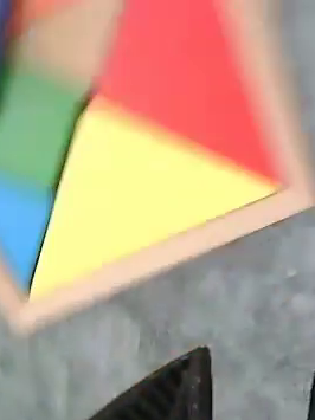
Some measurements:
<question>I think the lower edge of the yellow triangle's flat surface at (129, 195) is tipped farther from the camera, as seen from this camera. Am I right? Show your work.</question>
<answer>Normal (right, down, forward): [-0.11, 0.30, -0.95]
Result: yep</answer>
